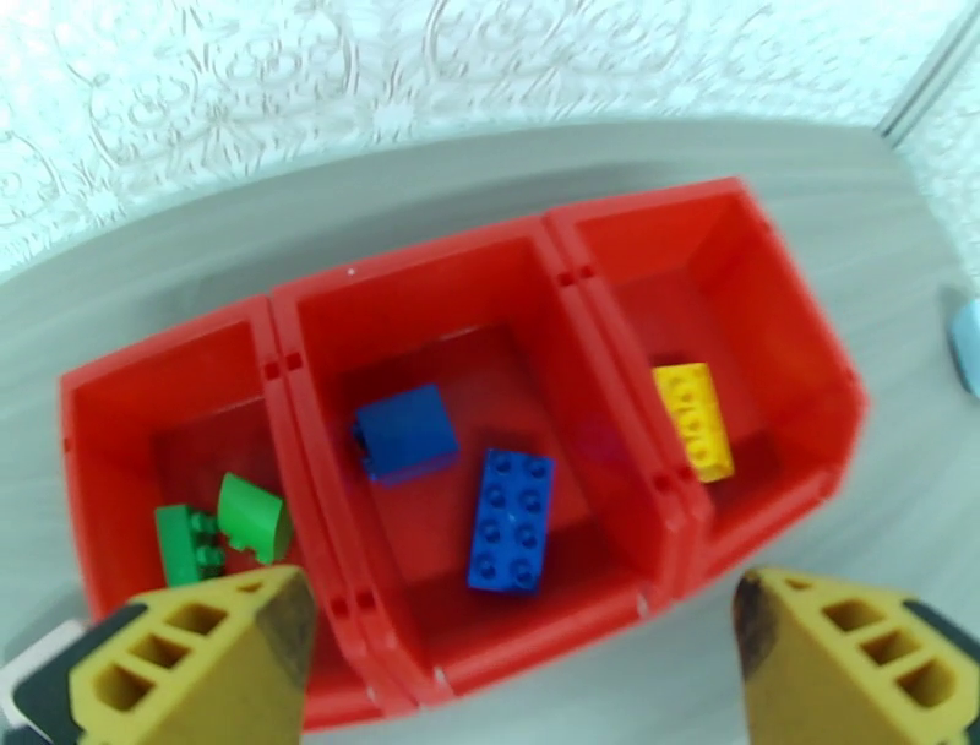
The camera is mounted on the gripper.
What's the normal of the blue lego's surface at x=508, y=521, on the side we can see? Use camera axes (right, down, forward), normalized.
x=0.05, y=-0.37, z=-0.93
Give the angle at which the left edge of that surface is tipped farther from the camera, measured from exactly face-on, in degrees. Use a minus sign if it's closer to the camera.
-5
